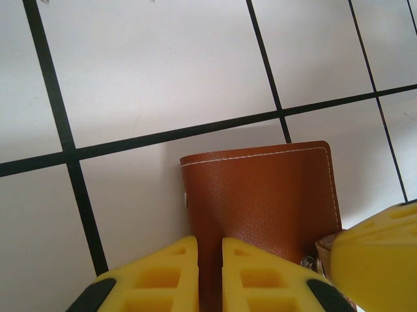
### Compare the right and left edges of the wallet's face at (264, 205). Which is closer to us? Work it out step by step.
Normal (right, down, forward): x=0.42, y=-0.09, z=-0.90
Result: Left

